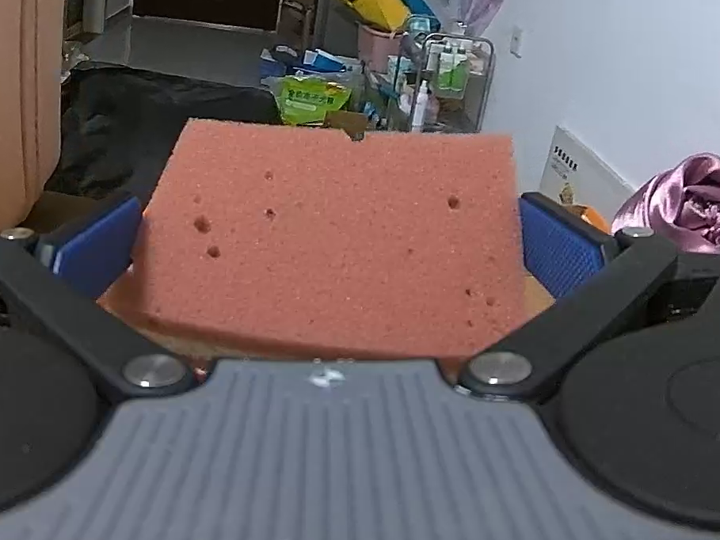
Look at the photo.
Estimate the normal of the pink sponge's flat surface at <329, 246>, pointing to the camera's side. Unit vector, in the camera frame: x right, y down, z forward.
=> [-0.01, -0.51, -0.86]
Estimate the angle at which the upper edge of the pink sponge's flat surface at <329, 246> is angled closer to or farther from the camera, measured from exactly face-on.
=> 33° farther from the camera
